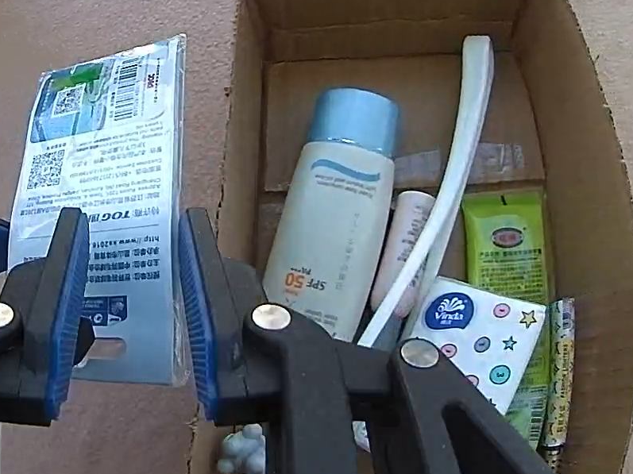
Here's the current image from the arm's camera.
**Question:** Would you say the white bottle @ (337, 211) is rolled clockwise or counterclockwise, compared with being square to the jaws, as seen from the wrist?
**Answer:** clockwise

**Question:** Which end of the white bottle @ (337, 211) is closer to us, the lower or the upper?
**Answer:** lower

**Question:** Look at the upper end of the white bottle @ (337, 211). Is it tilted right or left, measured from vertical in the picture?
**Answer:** right

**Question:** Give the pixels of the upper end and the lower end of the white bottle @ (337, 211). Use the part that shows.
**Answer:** (363, 89) and (301, 330)

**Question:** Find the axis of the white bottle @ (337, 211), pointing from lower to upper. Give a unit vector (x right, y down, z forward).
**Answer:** x=0.25, y=-0.95, z=0.20

